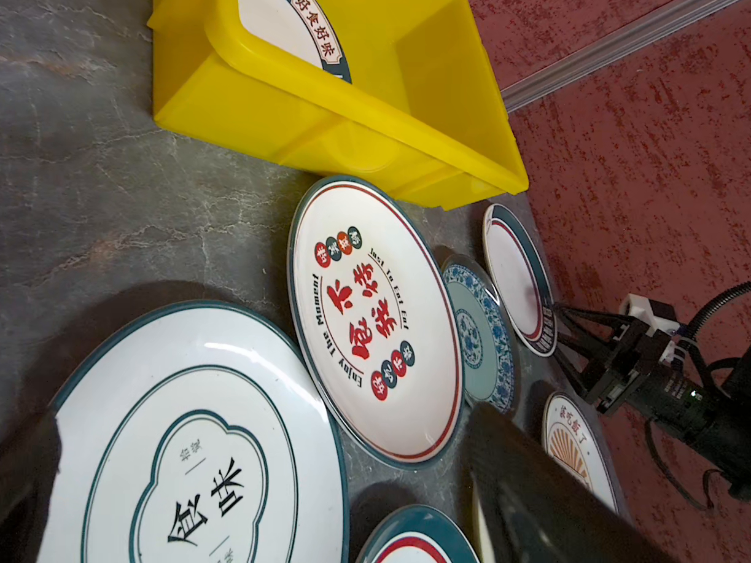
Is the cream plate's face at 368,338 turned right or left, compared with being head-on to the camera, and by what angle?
52 degrees right
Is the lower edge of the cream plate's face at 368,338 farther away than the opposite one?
nope
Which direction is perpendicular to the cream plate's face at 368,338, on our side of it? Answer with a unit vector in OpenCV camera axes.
x=0.78, y=-0.29, z=-0.56
